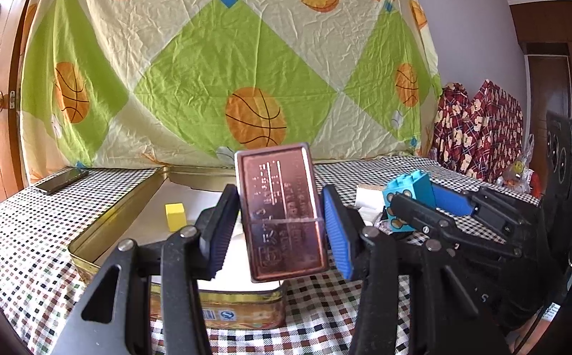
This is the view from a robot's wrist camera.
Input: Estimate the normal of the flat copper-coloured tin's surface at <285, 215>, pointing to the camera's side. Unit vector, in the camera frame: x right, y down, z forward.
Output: [0.03, -0.18, -0.98]
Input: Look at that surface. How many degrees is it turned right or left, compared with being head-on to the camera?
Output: 1 deg right
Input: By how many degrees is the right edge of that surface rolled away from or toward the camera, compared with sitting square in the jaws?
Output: 1 deg toward the camera
